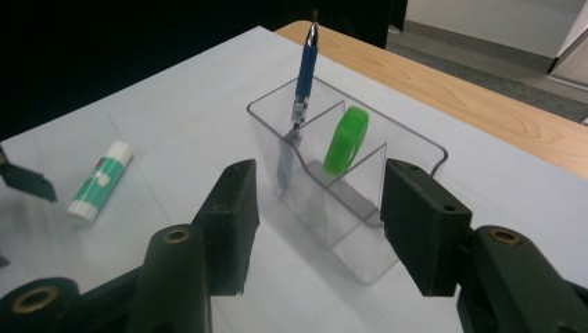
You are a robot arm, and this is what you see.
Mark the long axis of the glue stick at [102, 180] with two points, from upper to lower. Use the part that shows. [126, 144] and [75, 221]
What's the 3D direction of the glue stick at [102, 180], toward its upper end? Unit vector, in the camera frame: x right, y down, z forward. [0.09, -0.74, 0.66]
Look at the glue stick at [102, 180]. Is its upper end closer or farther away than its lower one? Farther away
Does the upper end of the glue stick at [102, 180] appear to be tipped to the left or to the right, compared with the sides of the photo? To the right
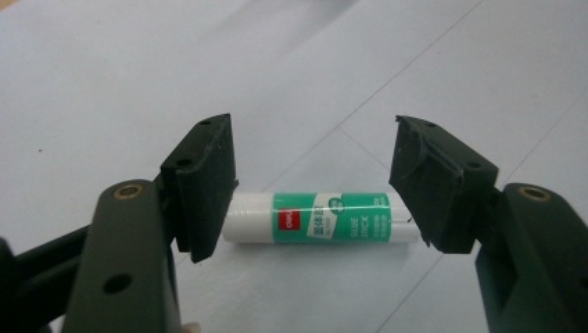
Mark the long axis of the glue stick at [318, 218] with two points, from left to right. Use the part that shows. [223, 217] and [418, 219]
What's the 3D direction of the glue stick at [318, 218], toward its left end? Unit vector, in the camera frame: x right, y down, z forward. [-1.00, 0.00, 0.07]
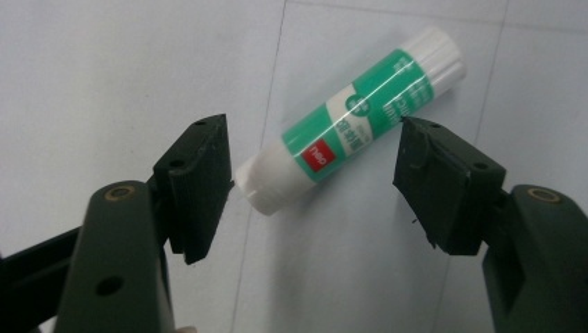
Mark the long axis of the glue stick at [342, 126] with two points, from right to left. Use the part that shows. [454, 44] and [246, 197]
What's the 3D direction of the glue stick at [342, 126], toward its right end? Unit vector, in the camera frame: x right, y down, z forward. [0.80, -0.58, -0.17]
